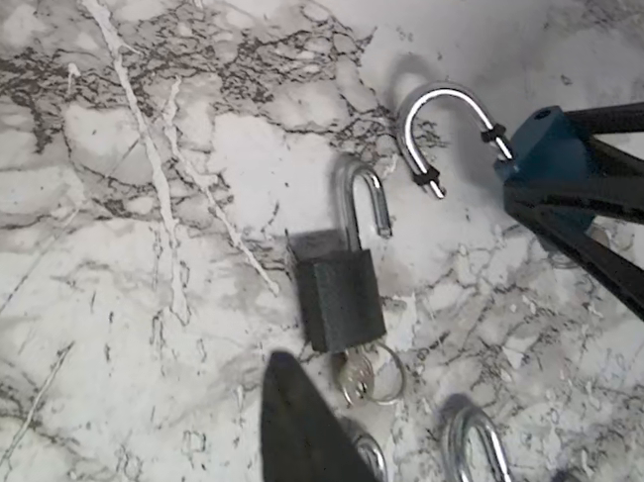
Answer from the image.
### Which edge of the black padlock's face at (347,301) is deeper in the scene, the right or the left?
the right edge

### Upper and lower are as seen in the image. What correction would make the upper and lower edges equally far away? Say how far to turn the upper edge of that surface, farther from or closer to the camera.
0°

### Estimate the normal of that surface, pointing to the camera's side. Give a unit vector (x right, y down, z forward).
[0.71, -0.05, -0.71]

